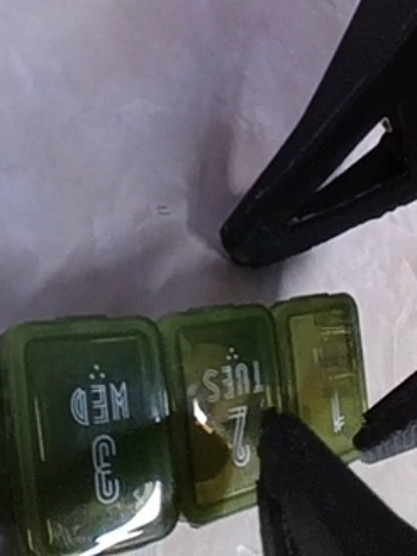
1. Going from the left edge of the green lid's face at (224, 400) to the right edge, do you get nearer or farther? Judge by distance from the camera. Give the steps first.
Normal (right, down, forward): x=0.61, y=-0.17, z=-0.77
Result: farther
